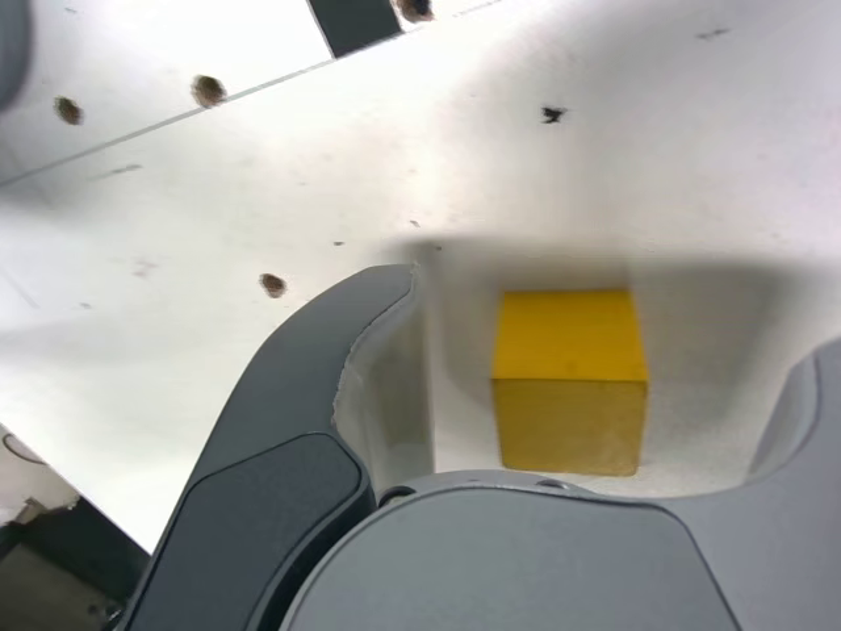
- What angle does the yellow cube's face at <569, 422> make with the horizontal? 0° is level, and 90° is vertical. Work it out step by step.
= Normal (right, down, forward): [-0.20, 0.57, -0.80]
Up: [-0.20, 0.61, -0.77]
Result: 3°
